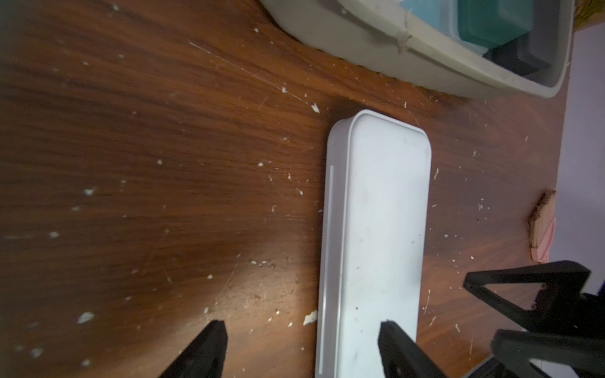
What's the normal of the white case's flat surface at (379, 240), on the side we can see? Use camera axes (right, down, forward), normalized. (0.50, 0.02, -0.87)
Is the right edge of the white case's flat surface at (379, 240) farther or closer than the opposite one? farther
